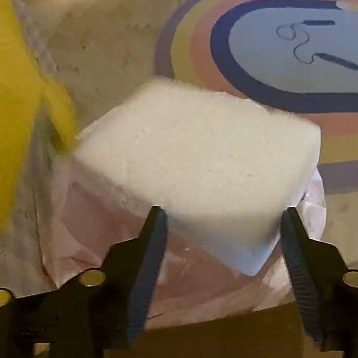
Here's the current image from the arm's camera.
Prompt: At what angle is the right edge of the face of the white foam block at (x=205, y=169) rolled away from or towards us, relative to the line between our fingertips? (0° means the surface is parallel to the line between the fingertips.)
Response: 5 degrees towards

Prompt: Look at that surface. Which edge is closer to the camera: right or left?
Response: right

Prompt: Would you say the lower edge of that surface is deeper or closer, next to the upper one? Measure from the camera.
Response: closer

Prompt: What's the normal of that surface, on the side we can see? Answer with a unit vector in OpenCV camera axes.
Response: (-0.20, -0.51, -0.84)

